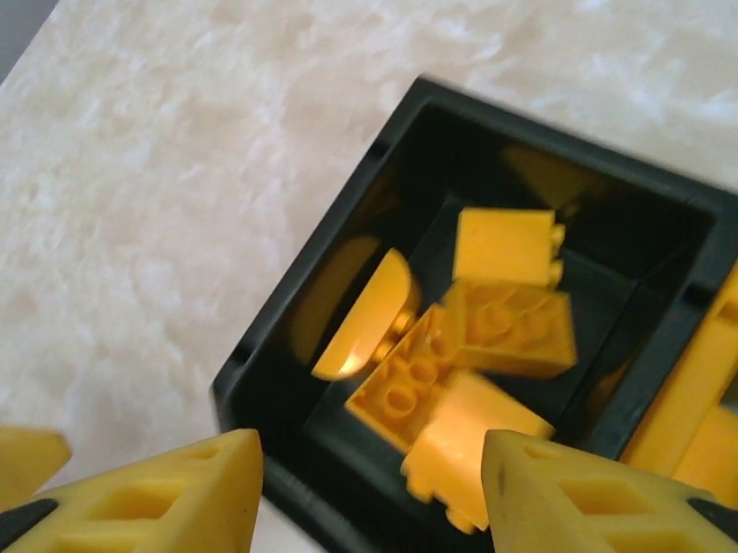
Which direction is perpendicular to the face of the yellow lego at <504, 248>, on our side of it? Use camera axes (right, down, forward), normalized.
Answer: [-0.24, -0.27, -0.93]
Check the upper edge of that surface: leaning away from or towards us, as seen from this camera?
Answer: Away.
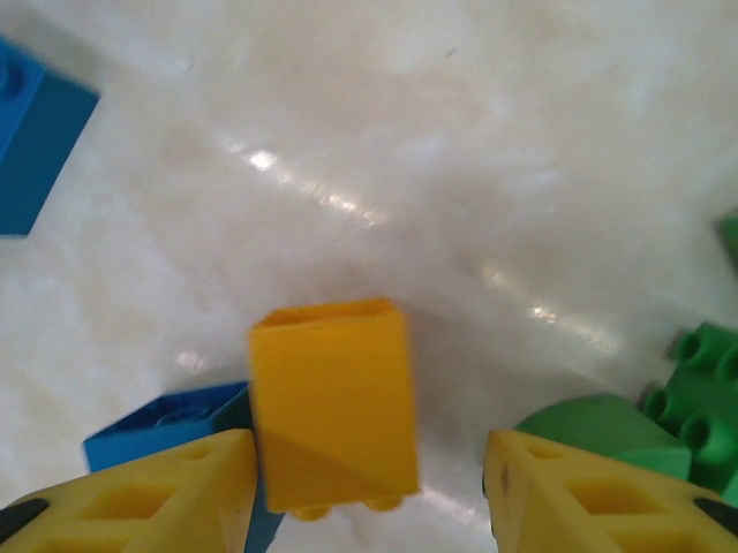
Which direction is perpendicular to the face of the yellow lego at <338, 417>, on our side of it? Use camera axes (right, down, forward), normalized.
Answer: [-0.01, 0.08, -1.00]
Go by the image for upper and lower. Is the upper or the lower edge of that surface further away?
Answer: Lower.
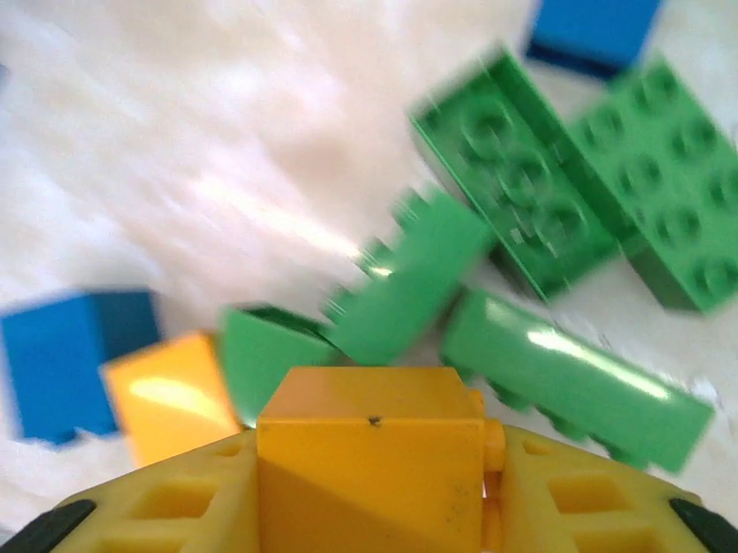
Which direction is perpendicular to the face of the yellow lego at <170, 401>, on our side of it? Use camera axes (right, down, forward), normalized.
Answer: [-0.13, -0.04, -0.99]
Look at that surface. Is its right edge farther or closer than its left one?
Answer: Closer.
